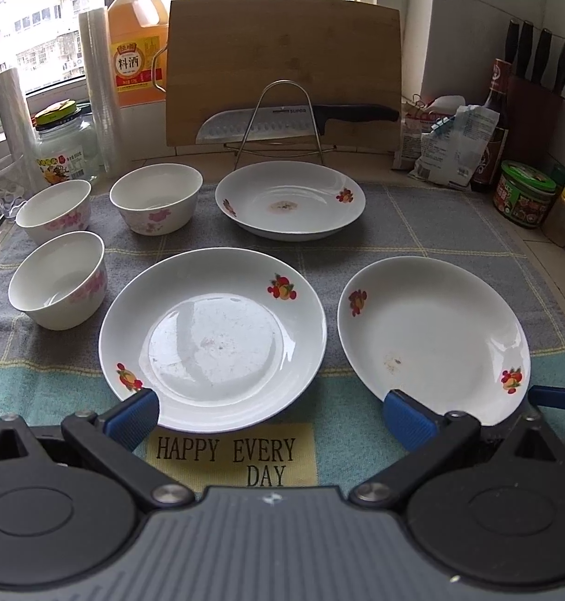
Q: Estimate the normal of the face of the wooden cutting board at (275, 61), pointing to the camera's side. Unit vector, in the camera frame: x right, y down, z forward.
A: x=0.07, y=0.41, z=-0.91
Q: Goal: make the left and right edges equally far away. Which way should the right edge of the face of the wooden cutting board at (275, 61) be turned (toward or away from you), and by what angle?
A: turn it 3 degrees toward me
